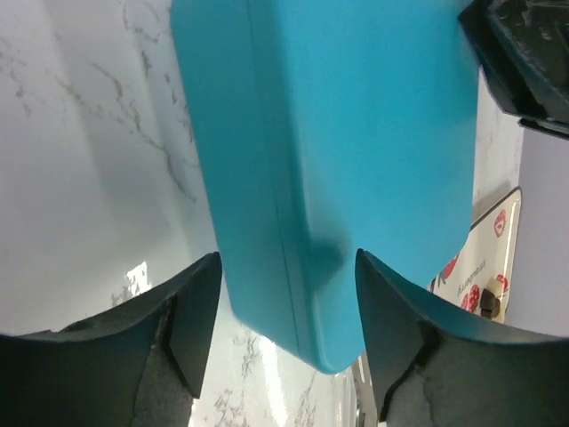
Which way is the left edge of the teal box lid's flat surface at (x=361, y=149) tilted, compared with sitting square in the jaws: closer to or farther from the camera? closer
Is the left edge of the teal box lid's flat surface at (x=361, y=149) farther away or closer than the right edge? closer
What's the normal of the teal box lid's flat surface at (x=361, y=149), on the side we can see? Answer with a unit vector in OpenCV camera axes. [0.69, 0.16, -0.71]
